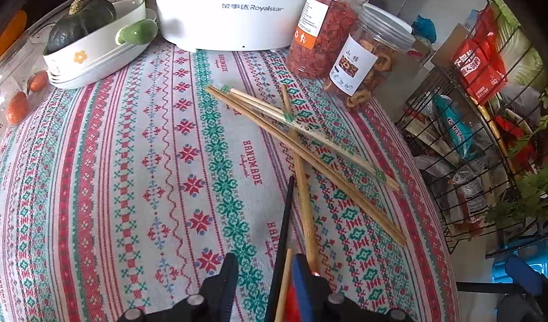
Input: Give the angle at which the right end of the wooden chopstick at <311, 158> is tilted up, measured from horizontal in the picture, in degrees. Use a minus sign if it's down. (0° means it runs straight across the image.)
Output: -38
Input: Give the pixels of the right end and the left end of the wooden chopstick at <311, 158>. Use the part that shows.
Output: <405, 243> and <205, 87>
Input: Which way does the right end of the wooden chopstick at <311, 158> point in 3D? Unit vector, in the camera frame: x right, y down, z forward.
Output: [0.79, 0.60, -0.14]
